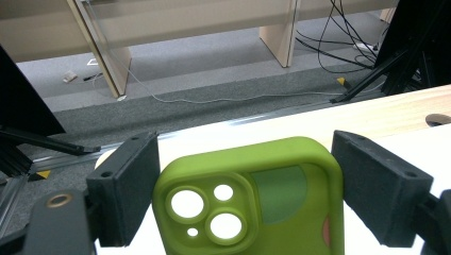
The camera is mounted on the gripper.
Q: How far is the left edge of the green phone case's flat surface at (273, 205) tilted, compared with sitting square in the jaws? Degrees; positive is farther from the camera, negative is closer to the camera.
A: 1
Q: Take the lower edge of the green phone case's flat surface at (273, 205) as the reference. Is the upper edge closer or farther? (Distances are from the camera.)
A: closer
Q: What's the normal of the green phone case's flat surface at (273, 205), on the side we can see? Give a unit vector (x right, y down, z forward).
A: [-0.02, 0.18, -0.98]
